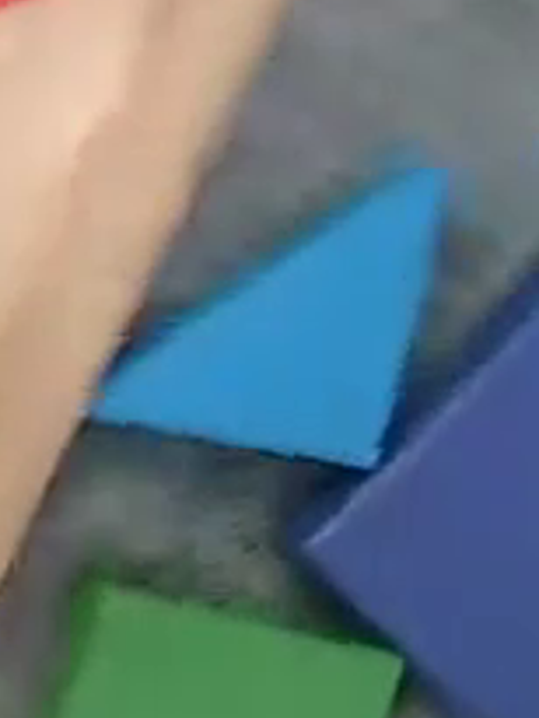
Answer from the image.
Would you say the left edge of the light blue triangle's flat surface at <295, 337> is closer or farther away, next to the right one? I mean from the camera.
Closer.

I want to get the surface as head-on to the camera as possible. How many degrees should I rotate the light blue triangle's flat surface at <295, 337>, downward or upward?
Turn it upward by 6 degrees.

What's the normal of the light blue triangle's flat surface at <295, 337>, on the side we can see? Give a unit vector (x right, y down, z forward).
[0.39, 0.11, -0.92]

